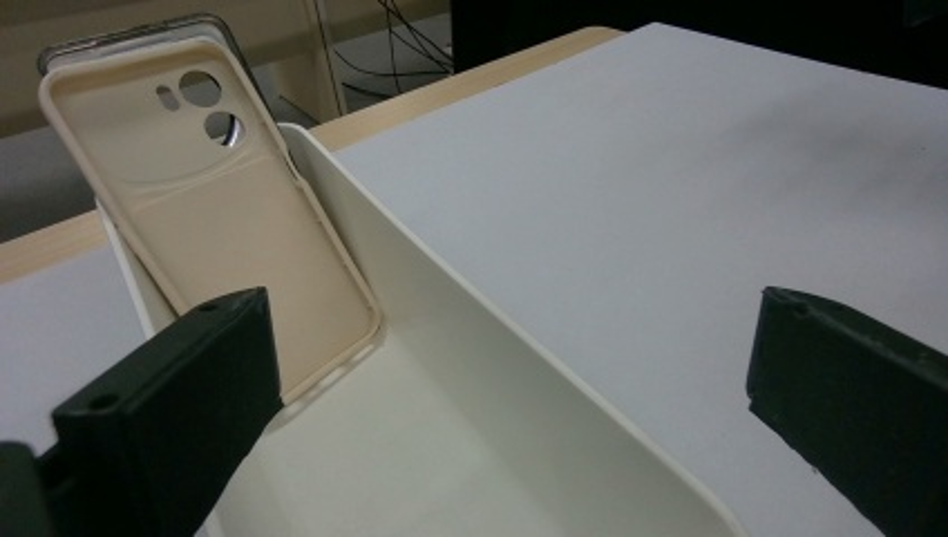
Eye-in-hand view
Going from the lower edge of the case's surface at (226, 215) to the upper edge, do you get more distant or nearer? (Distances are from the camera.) More distant.
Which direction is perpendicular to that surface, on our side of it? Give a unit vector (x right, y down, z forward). [0.56, -0.10, -0.82]
